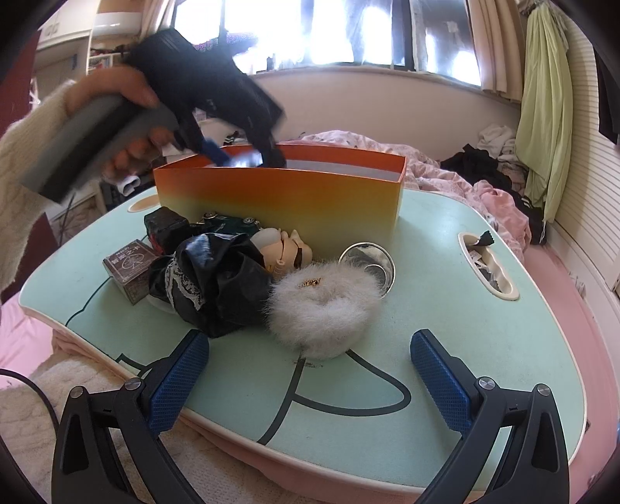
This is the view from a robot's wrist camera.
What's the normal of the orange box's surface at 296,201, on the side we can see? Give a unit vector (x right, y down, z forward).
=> x=-0.34, y=0.53, z=-0.78
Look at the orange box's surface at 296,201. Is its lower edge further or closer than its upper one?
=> Further
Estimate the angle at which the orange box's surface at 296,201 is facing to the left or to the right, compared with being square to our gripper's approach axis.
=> Left by 21 degrees
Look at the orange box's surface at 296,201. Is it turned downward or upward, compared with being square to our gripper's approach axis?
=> Down
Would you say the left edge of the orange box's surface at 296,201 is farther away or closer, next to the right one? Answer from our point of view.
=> Farther away
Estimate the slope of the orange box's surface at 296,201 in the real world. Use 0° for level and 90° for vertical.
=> 89 degrees
